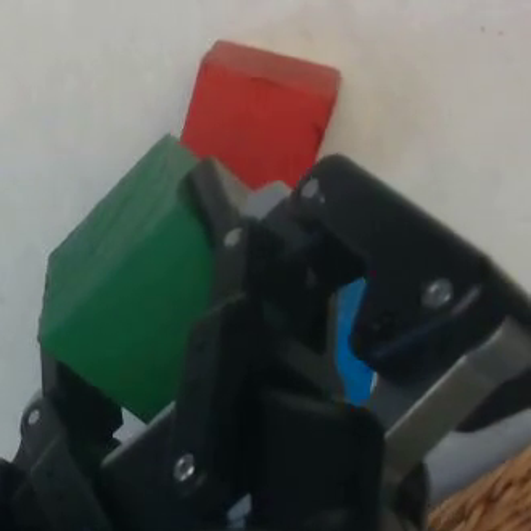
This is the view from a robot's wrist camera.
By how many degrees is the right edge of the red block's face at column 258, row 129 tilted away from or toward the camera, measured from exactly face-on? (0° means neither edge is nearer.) Toward by 5°.
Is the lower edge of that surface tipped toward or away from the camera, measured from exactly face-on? Away.
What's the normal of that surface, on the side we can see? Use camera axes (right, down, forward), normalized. [-0.08, 0.32, -0.94]
